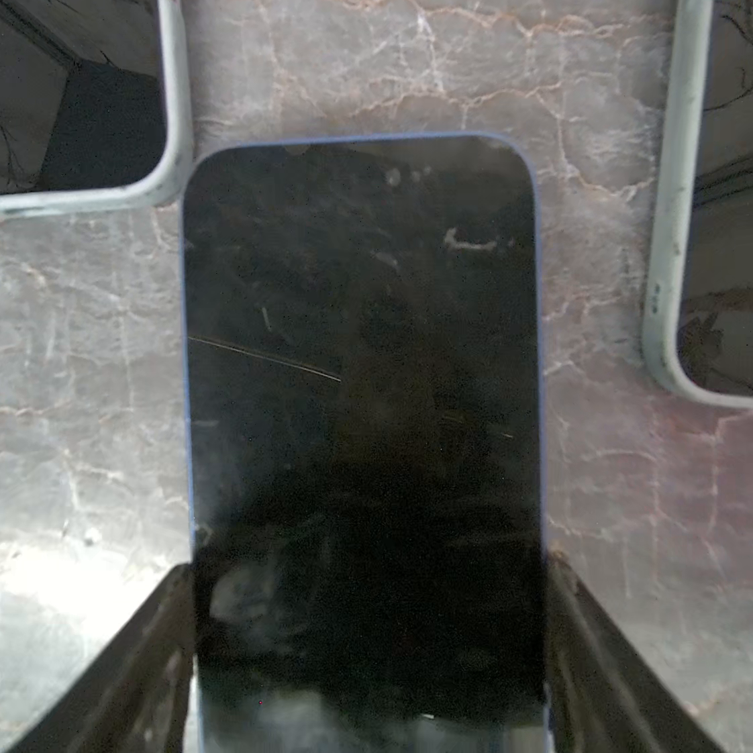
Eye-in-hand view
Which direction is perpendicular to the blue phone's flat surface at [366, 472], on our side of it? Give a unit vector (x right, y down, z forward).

[-0.01, 0.08, -1.00]

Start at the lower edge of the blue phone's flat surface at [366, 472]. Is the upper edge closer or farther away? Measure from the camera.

Closer

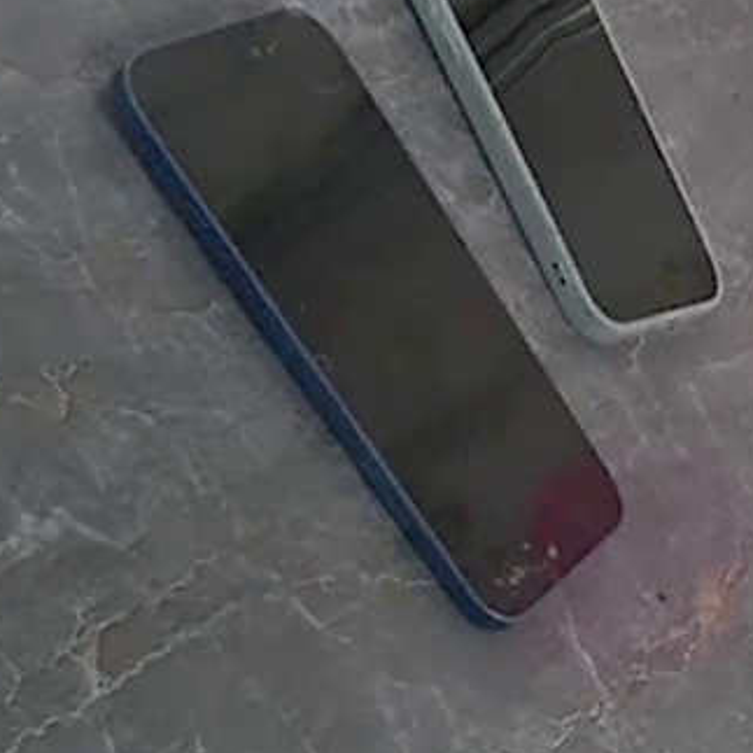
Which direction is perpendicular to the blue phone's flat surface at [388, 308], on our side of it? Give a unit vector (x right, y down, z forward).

[0.58, -0.42, -0.70]

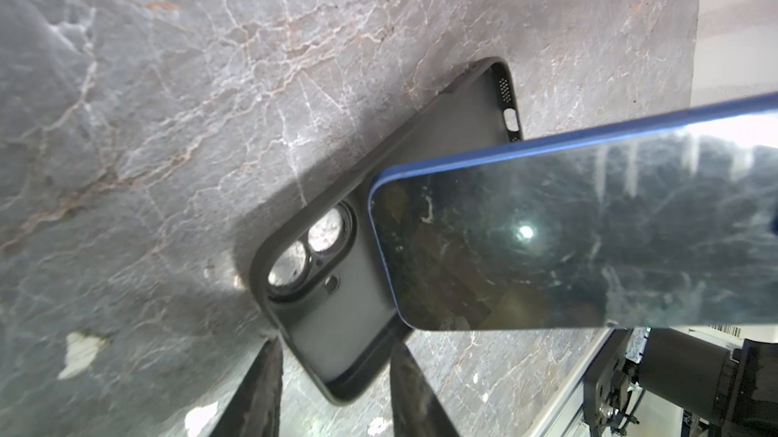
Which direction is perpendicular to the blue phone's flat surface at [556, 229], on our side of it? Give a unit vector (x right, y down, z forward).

[-0.09, 0.51, -0.85]

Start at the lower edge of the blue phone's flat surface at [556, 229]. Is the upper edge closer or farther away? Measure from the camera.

Closer

